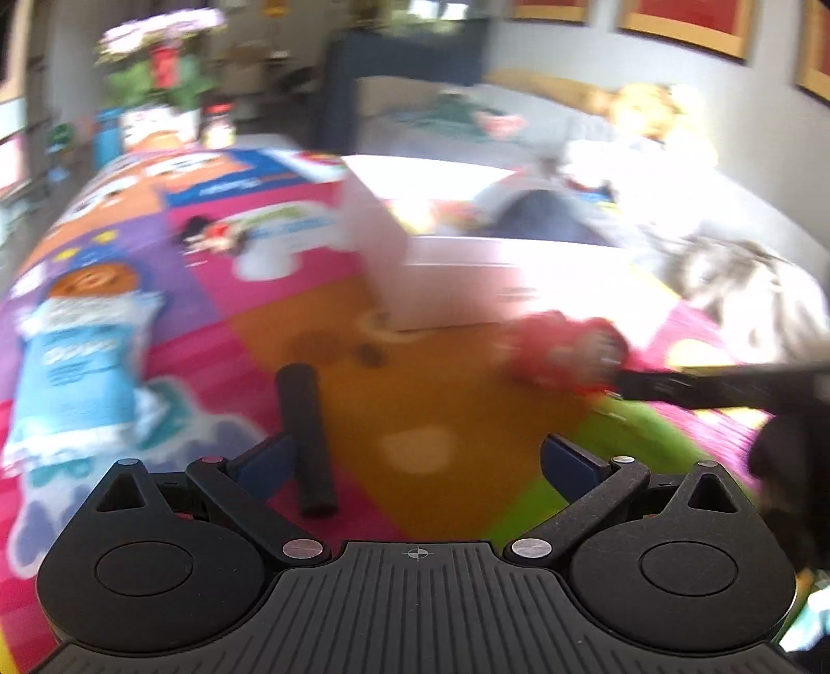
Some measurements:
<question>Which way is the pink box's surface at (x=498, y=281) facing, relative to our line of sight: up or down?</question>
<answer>Down.</answer>
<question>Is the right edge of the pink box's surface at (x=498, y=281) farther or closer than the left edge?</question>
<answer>Farther.</answer>
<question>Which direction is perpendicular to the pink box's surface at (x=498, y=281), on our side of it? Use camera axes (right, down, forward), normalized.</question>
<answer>[0.34, 0.61, -0.71]</answer>
